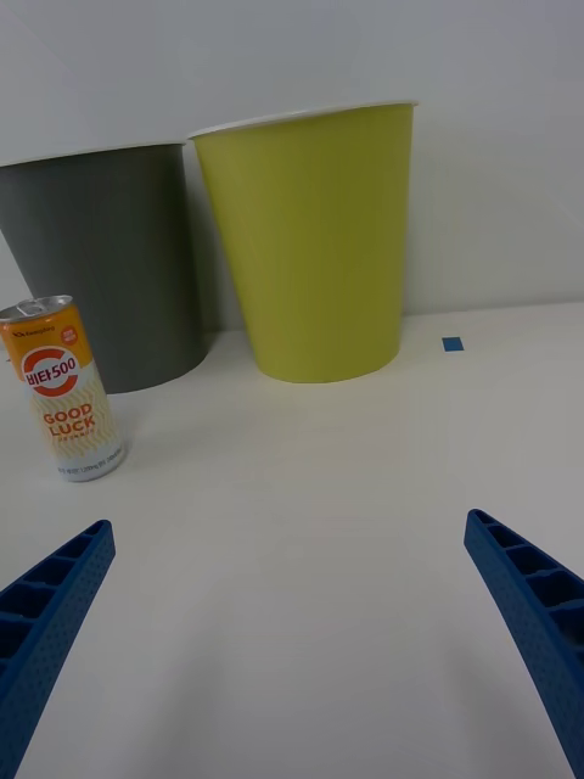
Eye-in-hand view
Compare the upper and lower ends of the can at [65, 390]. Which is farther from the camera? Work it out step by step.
Ends: lower [96, 478]; upper [33, 299]
Axis, upper to lower (right, down, forward): x=0.11, y=0.89, z=0.44
Result: Lower.
